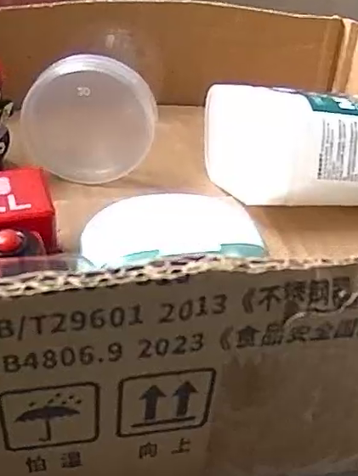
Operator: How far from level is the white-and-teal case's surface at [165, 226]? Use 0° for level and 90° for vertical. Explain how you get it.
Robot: Normal (right, down, forward): [0.01, -0.82, -0.58]
Up: [0.11, -0.82, -0.56]
Result: 5°.
